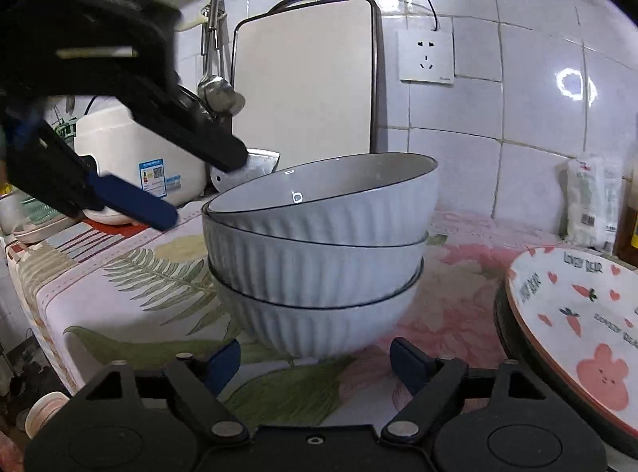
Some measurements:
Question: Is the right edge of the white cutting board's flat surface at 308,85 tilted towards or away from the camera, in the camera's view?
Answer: towards

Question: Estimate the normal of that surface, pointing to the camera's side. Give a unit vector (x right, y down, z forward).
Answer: (-0.42, 0.21, -0.88)

